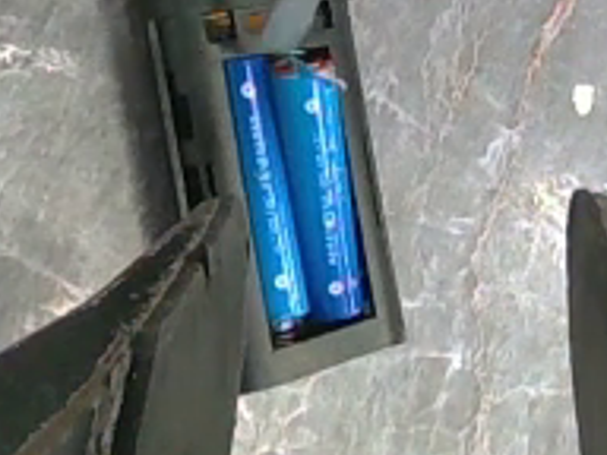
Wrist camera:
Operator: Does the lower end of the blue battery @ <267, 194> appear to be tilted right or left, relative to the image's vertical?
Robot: right
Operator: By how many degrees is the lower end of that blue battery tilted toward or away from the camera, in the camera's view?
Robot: away by 4°
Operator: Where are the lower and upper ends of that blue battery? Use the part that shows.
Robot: <290, 333> and <244, 57>
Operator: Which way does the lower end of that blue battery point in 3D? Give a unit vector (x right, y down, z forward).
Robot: x=0.17, y=0.98, z=0.09
